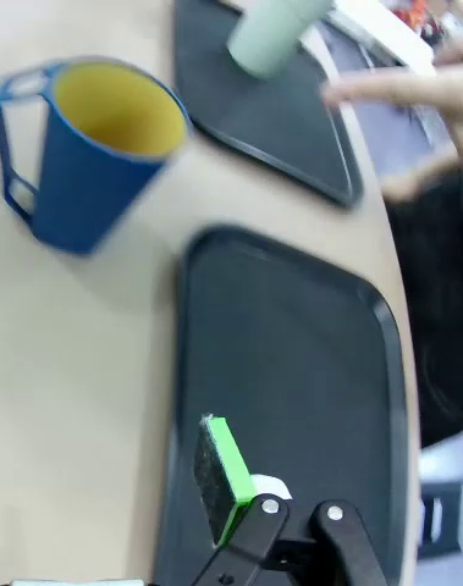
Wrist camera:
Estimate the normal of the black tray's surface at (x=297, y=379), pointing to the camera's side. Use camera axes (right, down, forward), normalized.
(0.56, -0.38, -0.74)
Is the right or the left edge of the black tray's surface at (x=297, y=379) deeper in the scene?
The right edge.
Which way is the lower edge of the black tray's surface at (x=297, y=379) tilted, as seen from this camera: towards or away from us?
Towards us.
